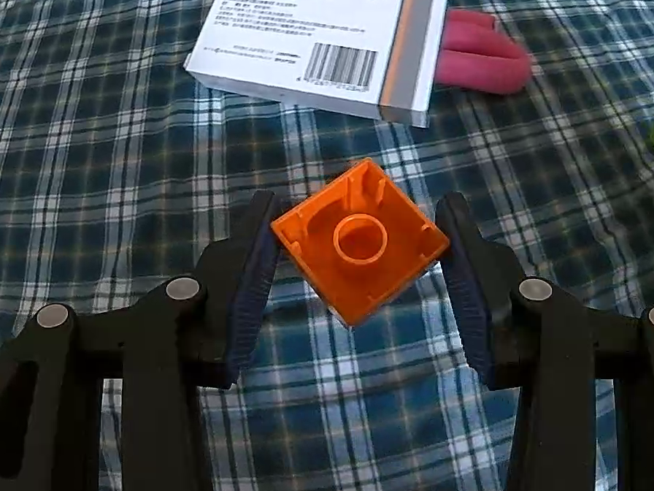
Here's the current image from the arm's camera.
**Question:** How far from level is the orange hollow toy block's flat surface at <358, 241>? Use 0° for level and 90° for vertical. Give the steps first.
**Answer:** Normal (right, down, forward): [0.06, -0.14, -0.99]
Up: [-0.01, -0.32, -0.95]
Result: 12°

